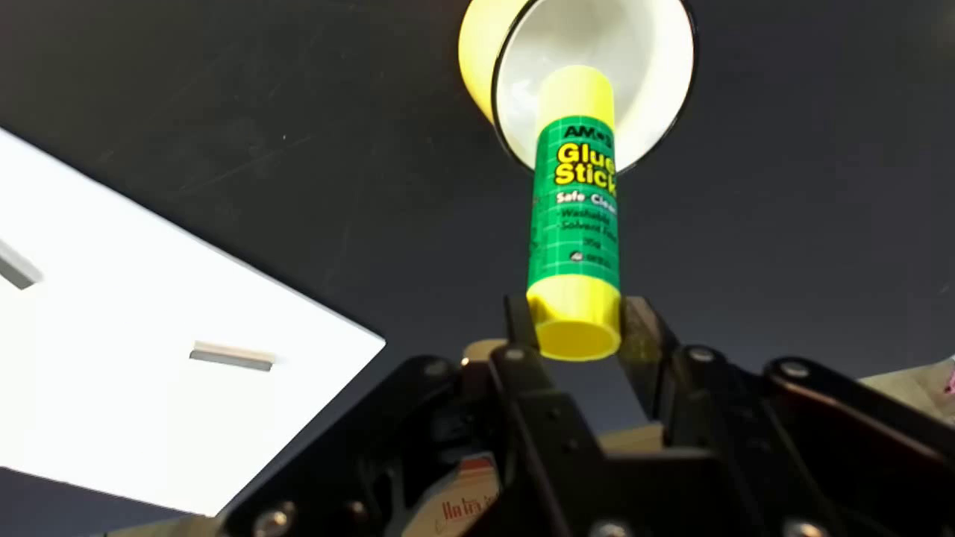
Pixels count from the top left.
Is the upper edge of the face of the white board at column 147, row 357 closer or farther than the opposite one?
Closer
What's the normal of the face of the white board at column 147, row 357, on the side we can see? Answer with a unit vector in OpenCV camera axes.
x=0.26, y=0.53, z=-0.81
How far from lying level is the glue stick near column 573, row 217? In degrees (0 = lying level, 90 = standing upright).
56 deg
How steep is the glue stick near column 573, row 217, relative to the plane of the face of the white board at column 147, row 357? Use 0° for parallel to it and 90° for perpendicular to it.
56 deg
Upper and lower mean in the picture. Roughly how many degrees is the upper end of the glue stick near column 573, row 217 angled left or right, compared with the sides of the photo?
0 deg
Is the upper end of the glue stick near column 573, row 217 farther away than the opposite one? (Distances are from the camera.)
Yes
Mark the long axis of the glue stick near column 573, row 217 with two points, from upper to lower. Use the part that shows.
column 573, row 65 and column 574, row 360
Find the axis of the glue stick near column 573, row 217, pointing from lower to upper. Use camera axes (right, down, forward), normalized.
x=0.08, y=-0.88, z=0.48
